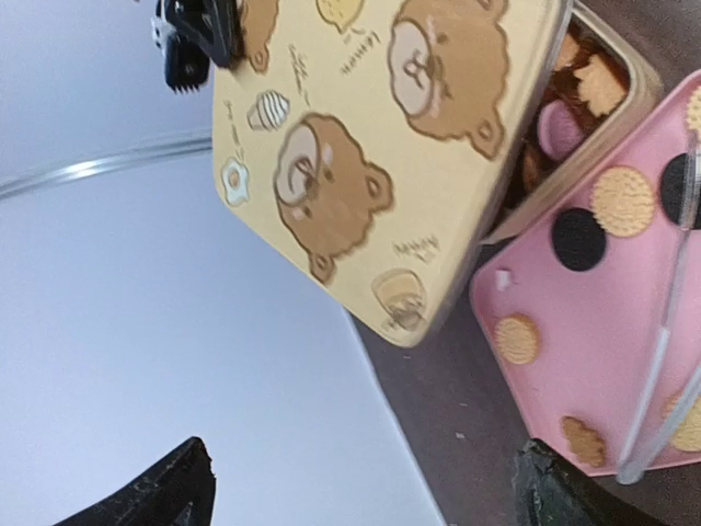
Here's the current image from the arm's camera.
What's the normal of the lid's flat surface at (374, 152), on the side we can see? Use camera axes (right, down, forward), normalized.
(-0.66, 0.36, -0.66)
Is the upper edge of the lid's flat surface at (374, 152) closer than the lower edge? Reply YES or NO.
YES
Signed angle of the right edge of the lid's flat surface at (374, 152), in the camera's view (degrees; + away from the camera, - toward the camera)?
-38
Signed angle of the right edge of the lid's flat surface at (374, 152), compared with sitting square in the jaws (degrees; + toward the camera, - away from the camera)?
39
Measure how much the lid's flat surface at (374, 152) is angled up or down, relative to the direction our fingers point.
5° down.
